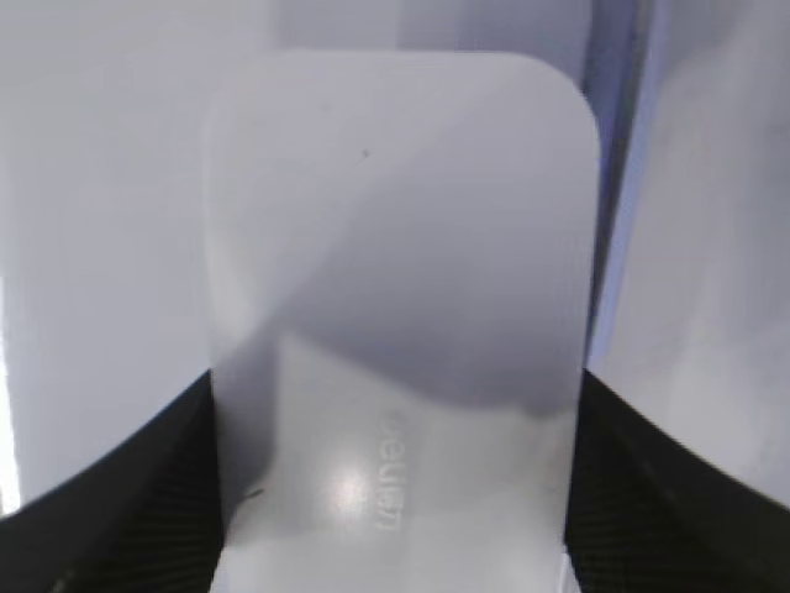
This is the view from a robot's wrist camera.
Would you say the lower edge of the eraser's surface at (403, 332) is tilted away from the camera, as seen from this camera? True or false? true
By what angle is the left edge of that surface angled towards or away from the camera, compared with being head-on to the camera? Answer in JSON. {"direction": "towards", "degrees": 1}
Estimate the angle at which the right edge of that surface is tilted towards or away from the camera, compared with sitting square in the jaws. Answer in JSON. {"direction": "towards", "degrees": 1}
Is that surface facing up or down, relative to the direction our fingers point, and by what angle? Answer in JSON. {"direction": "up", "degrees": 10}
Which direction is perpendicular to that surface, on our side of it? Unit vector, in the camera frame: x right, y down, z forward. [0.00, 0.28, -0.96]
